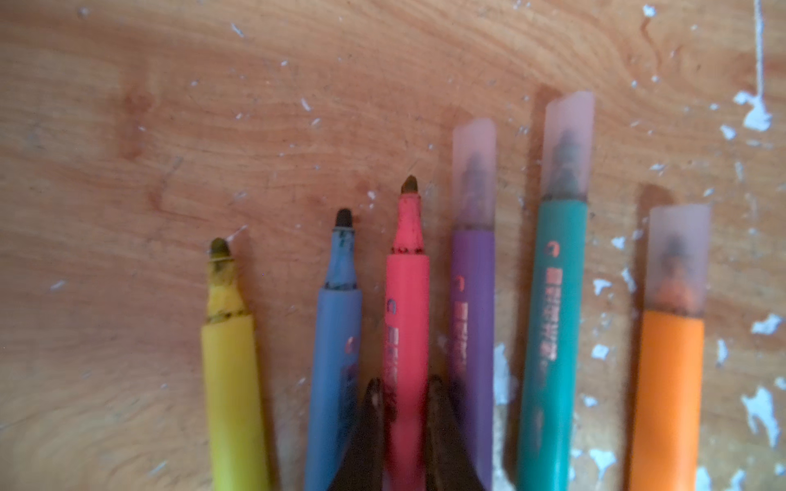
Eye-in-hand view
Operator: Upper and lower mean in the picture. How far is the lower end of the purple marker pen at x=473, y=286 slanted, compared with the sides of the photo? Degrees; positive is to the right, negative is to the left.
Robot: 0
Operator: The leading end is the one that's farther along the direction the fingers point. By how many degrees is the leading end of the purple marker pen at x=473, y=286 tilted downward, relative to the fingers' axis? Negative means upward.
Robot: -58
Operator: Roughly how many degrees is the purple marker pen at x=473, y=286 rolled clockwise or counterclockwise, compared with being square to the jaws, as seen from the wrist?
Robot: Clockwise by 2 degrees.
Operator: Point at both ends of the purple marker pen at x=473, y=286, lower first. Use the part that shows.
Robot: x=474, y=488 and x=472, y=119
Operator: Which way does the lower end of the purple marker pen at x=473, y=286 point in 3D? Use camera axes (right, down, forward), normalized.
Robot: [-0.02, 1.00, -0.06]
